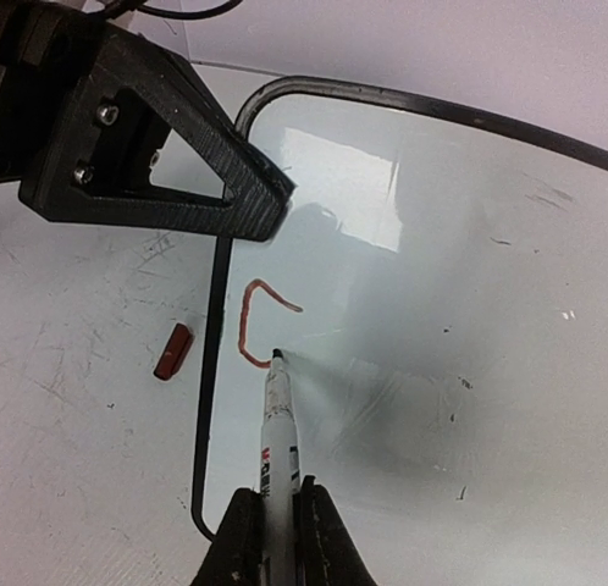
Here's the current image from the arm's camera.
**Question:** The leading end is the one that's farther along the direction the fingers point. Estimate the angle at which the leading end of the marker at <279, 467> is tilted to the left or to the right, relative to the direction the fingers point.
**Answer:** 0 degrees

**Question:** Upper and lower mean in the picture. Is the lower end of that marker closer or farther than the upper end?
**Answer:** Closer

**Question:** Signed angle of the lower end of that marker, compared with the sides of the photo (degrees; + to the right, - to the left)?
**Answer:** 0

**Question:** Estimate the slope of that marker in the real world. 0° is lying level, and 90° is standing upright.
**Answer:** 25 degrees

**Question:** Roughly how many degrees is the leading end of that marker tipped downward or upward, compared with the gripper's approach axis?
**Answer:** Downward by 1 degree

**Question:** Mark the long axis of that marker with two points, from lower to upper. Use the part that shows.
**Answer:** <279, 585> and <278, 349>

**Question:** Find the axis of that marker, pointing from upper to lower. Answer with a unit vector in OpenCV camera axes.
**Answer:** (0.05, 0.43, -0.90)

